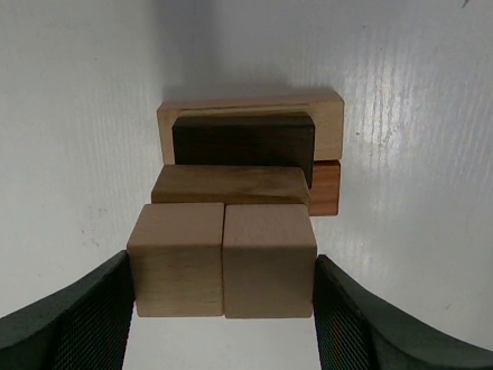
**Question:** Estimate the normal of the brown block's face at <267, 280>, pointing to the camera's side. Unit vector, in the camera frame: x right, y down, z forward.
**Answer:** x=0.00, y=0.38, z=-0.93

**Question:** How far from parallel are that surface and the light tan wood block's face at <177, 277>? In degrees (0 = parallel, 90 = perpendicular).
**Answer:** 1 degree

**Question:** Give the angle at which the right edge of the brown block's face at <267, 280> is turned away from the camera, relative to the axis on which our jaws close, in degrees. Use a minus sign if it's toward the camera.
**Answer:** 0

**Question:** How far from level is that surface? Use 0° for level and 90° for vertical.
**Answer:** 2 degrees

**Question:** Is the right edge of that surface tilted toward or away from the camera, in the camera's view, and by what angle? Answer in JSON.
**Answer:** {"direction": "away", "degrees": 3}

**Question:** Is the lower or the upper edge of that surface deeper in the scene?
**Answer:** Lower

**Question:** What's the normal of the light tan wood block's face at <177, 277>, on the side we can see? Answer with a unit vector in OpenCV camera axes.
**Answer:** x=0.01, y=0.38, z=-0.93

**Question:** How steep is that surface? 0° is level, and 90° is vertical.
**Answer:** 2 degrees

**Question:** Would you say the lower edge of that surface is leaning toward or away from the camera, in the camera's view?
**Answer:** Away

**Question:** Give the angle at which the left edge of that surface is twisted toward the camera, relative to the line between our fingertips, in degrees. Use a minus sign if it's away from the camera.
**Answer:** 1

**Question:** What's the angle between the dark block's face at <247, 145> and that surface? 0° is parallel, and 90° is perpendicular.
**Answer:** 6 degrees

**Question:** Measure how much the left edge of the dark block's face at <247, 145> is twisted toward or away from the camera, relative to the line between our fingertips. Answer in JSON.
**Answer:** {"direction": "away", "degrees": 2}

